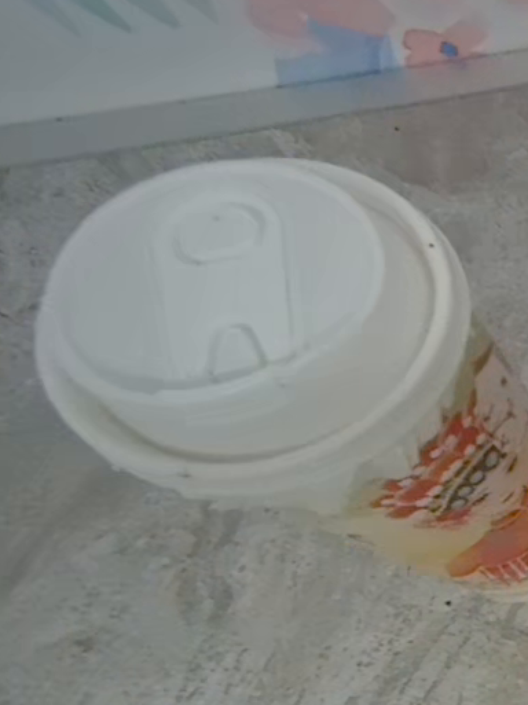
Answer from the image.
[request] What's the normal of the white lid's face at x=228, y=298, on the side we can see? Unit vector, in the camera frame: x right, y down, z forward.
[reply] [-0.47, -0.44, -0.77]
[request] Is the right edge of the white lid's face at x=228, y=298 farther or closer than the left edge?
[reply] closer
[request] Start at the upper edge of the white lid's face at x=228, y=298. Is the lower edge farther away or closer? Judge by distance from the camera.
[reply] closer
